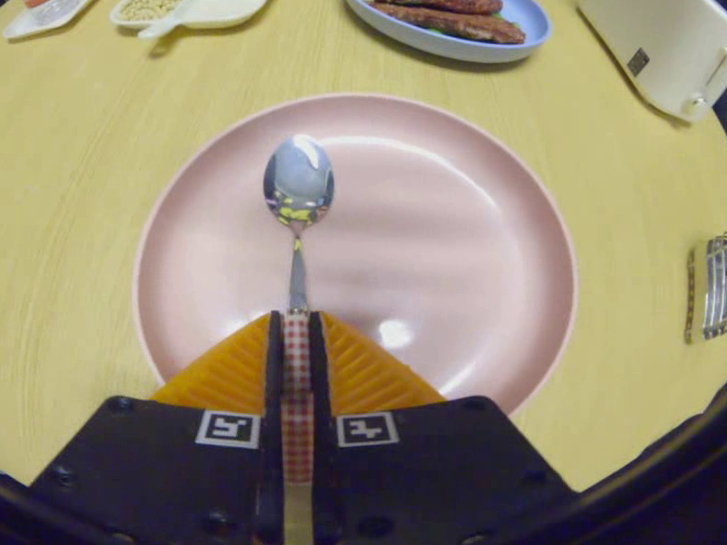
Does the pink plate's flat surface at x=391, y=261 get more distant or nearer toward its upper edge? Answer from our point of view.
more distant
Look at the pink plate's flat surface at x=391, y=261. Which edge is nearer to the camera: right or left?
the left edge
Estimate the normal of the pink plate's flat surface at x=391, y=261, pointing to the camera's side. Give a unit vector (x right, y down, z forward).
[0.16, -0.20, -0.97]
